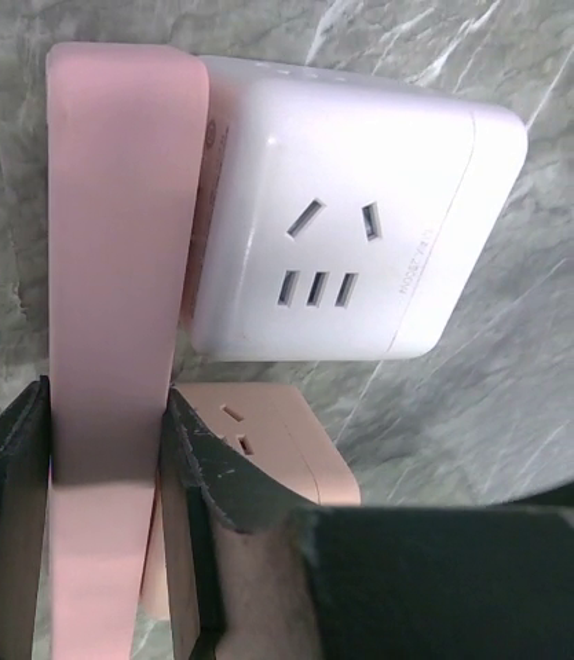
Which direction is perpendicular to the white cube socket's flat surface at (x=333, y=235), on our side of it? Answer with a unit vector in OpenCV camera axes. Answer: [0.39, 0.48, -0.78]
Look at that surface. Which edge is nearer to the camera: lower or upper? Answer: Upper.
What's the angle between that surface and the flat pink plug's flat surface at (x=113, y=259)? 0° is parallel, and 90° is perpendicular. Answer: 3°.
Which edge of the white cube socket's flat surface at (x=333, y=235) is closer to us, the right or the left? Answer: Left.
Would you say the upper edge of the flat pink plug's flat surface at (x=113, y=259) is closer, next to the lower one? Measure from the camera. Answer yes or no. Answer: Yes.
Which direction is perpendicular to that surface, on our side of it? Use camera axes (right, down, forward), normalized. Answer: [0.34, 0.47, -0.81]
